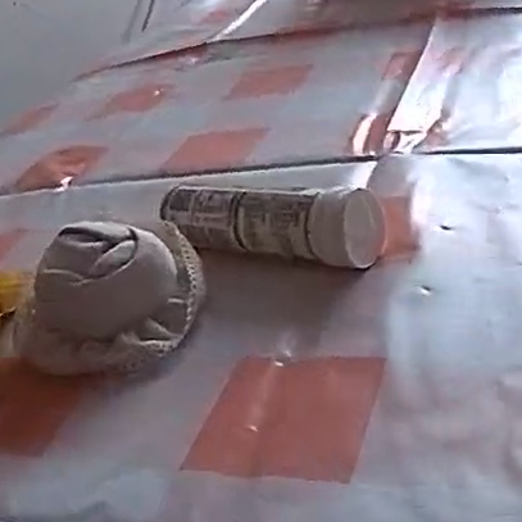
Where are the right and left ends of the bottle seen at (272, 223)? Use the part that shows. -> (385, 232) and (160, 216)
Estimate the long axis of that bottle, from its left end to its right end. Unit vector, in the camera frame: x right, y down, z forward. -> x=0.80, y=0.09, z=-0.59
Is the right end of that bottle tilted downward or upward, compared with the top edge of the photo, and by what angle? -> 4 deg down
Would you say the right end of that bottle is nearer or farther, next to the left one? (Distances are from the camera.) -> Nearer
